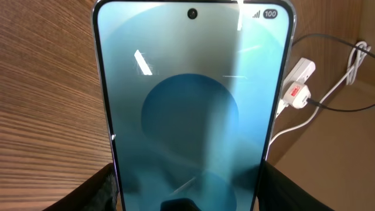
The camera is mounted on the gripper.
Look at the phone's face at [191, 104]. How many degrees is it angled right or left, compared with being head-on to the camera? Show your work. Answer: Normal (right, down, forward): (0.00, 0.34, -0.94)
Result: Right by 1°.
